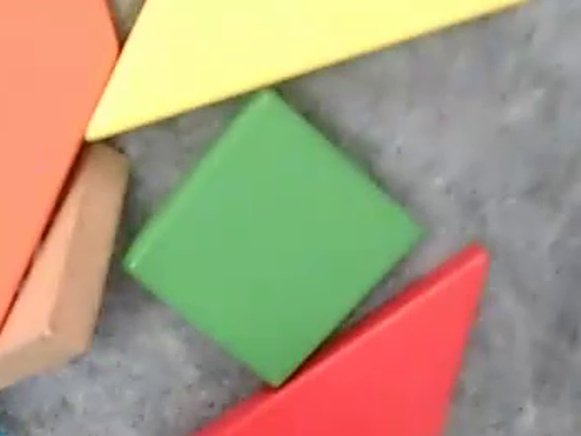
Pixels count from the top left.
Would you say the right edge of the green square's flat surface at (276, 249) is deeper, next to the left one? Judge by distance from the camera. Yes.
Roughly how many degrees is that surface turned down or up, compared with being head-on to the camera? Down by 14 degrees.
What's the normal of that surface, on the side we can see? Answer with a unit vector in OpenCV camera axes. x=0.28, y=0.19, z=-0.94
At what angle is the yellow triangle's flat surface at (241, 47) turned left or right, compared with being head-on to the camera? Right by 10 degrees.
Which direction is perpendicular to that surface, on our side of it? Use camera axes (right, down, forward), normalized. x=0.23, y=0.23, z=-0.95
